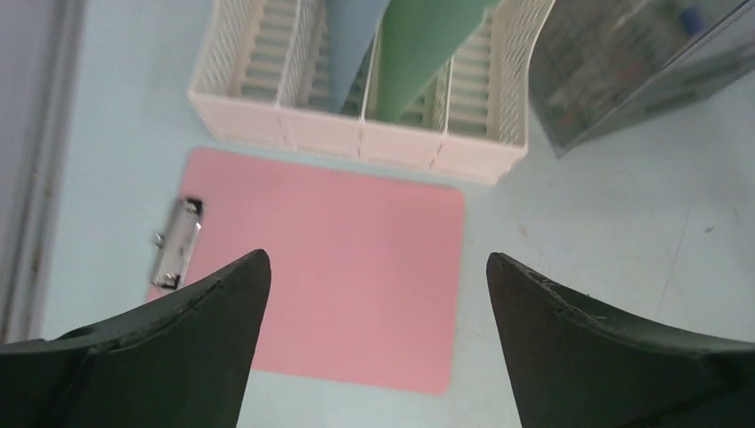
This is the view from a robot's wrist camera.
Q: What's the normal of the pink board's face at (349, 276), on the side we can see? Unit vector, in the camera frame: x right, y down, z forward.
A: [0.09, -0.28, -0.96]
